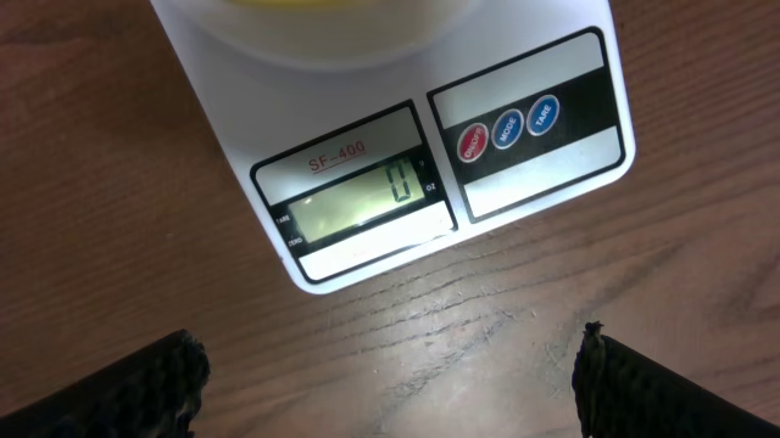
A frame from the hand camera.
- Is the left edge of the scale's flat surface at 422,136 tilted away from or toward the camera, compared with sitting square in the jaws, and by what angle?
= toward the camera by 3 deg
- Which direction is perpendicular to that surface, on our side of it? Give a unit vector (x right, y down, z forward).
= (0.05, 0.31, -0.95)
